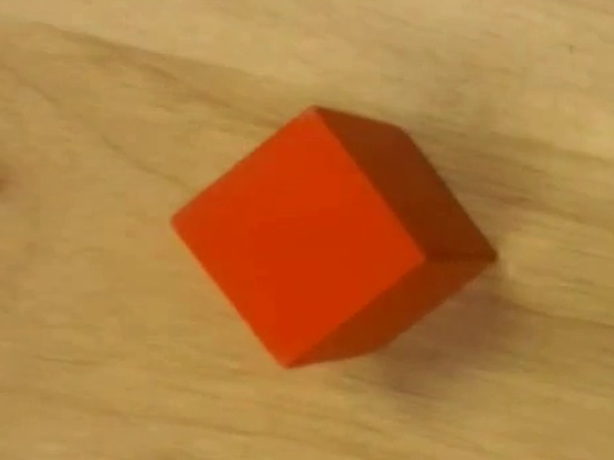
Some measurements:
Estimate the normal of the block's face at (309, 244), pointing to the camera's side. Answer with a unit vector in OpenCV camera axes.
(-0.53, 0.01, -0.85)

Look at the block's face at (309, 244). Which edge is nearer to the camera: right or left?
Right.

